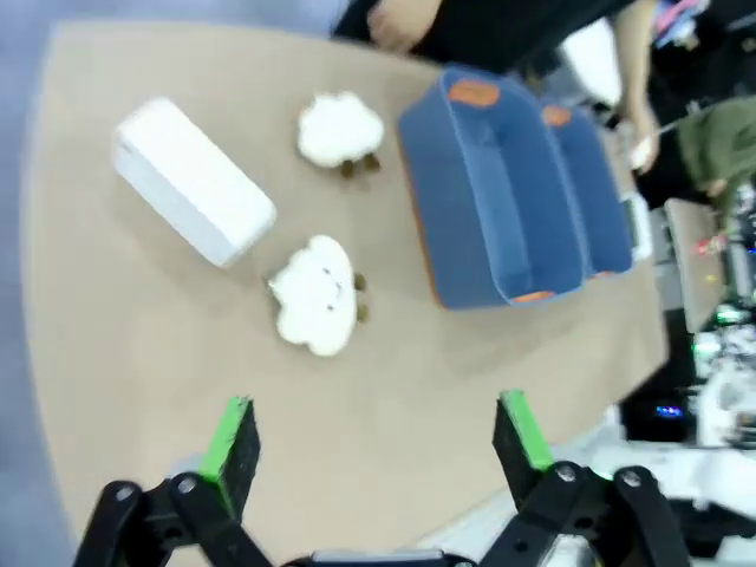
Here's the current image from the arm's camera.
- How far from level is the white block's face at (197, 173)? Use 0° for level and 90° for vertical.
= 2 deg.
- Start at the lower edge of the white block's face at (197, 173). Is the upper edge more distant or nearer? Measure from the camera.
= More distant.
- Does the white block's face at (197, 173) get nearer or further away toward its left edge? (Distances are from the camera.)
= Nearer.
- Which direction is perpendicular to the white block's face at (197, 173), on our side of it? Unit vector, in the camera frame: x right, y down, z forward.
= (0.56, -0.22, -0.80)
